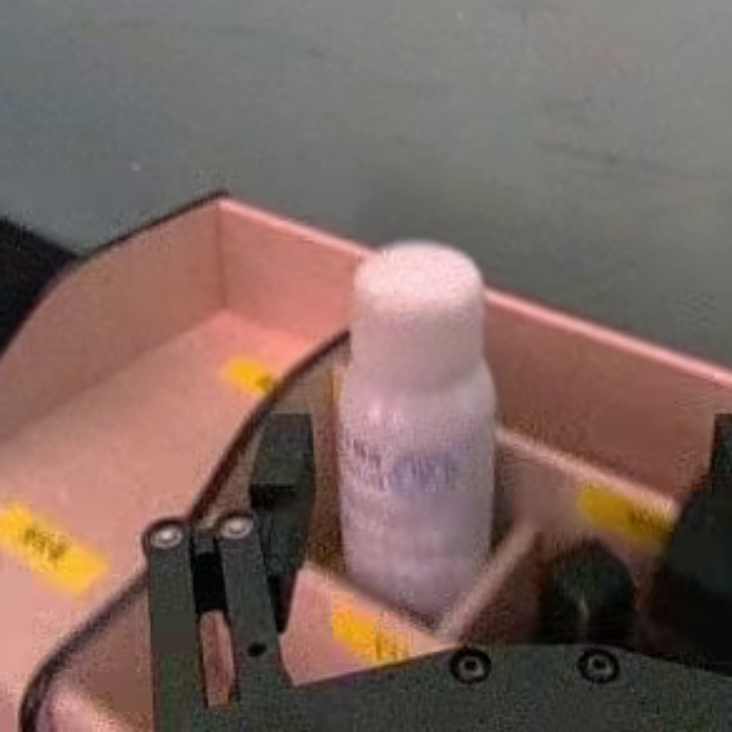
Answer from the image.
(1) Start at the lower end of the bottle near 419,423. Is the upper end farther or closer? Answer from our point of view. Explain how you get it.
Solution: Ends: upper 417,243; lower 421,621
Axis, lower to upper (right, down, forward): x=-0.03, y=-0.89, z=-0.46
Result: Closer.
